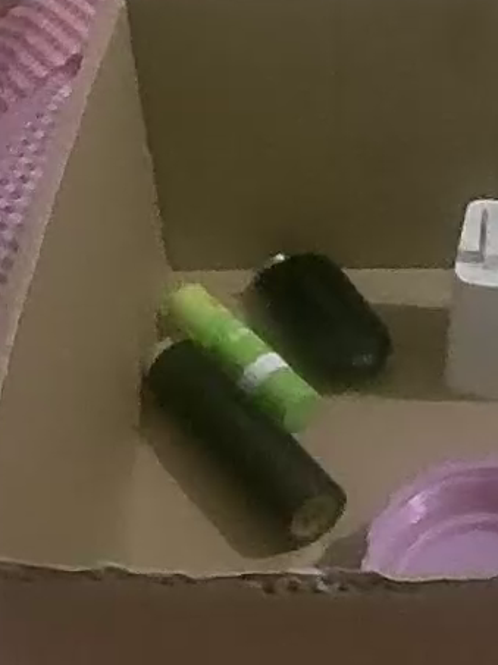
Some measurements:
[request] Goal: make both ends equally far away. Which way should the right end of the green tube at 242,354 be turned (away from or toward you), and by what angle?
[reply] Turn it 33 degrees away from me.
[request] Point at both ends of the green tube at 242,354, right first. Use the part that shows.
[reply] 312,418 and 172,290
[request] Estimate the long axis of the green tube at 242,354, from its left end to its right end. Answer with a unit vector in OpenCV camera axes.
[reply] (0.62, 0.56, -0.55)
